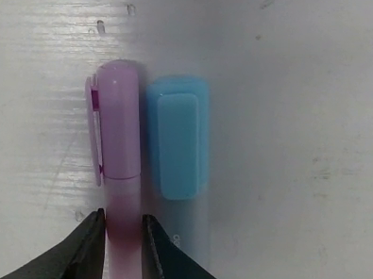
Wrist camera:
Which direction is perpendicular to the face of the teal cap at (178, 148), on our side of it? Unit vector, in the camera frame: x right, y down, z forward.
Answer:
x=0.08, y=0.25, z=-0.96
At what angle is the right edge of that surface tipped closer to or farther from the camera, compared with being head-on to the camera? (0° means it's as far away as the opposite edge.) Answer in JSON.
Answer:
{"direction": "farther", "degrees": 3}
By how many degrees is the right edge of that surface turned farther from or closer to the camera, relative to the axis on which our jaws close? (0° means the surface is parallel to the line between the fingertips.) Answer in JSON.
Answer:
{"direction": "closer", "degrees": 2}
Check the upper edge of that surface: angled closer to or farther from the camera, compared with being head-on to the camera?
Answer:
Closer
